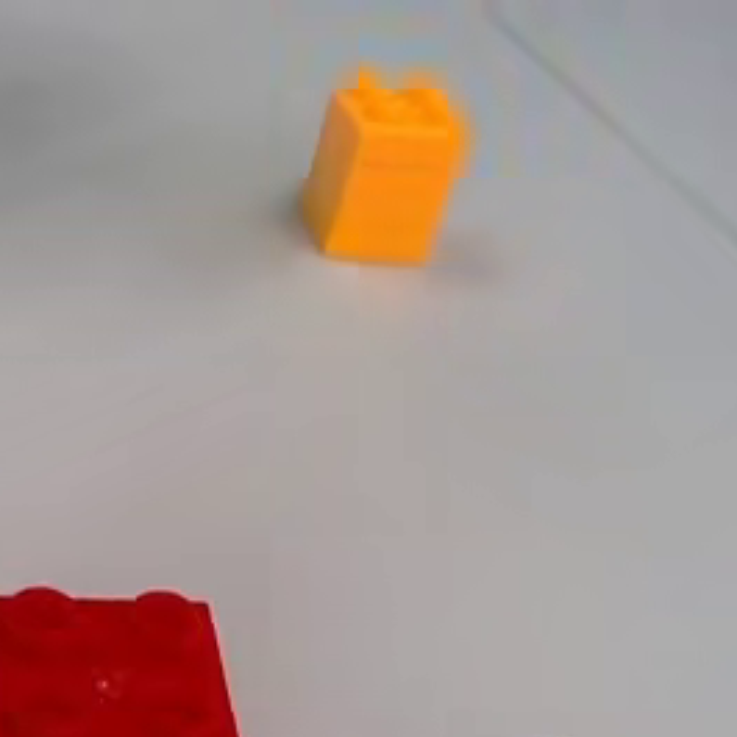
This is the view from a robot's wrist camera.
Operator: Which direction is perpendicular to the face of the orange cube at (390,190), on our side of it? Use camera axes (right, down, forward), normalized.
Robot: (0.30, 0.53, -0.79)
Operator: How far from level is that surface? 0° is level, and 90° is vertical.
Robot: 89°
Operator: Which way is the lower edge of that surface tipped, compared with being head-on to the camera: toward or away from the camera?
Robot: away
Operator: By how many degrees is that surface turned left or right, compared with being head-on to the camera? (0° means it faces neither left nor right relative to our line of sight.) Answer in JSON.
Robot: {"direction": "right", "degrees": 21}
